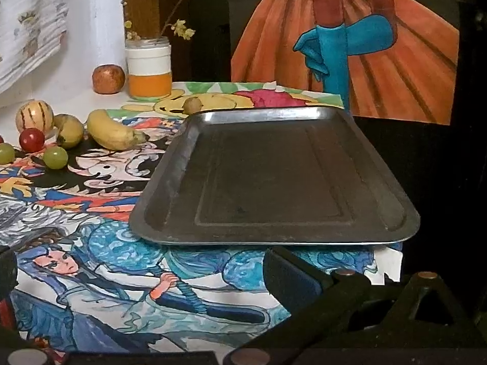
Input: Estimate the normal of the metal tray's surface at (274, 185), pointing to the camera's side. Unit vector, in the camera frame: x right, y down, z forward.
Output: [0.00, -0.90, -0.43]
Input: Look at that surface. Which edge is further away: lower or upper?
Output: upper
